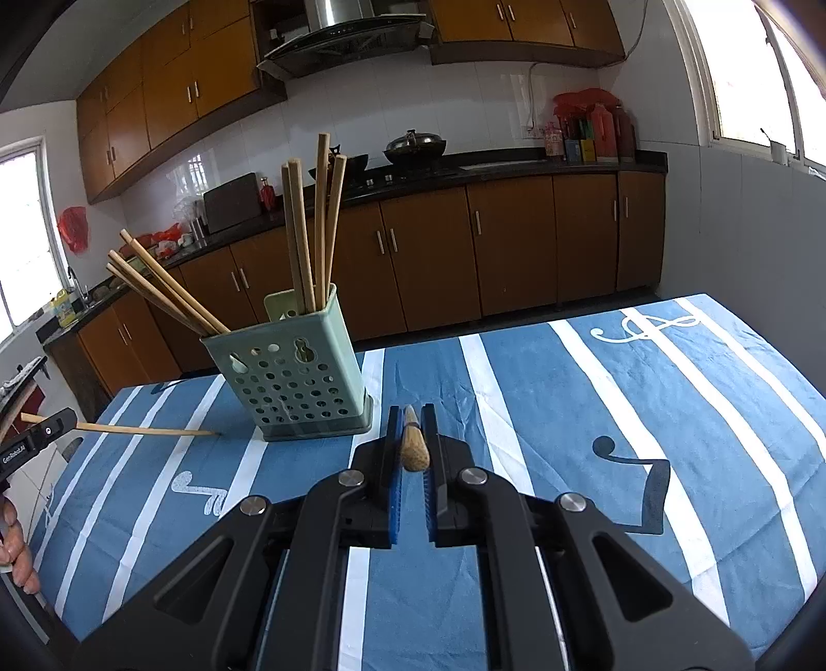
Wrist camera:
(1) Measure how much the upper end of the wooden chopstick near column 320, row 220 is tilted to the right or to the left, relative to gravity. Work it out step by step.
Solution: Ends: upper column 325, row 132; lower column 320, row 309
Axis, lower to upper (right, down, forward): [0.15, -0.76, -0.64]
Up: [-0.17, -0.84, -0.51]
Result: 15 degrees right
